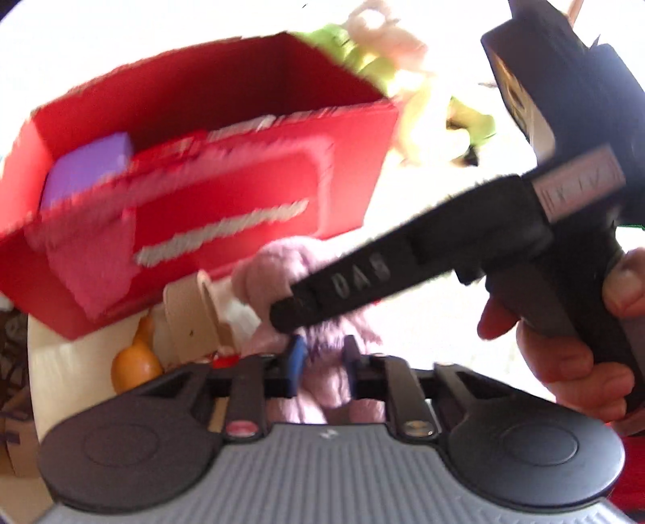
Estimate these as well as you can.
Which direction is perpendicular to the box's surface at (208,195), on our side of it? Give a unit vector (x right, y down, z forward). [0.50, 0.76, -0.42]
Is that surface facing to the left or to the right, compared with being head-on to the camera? Right.
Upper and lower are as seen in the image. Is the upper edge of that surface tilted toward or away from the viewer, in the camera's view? Toward.
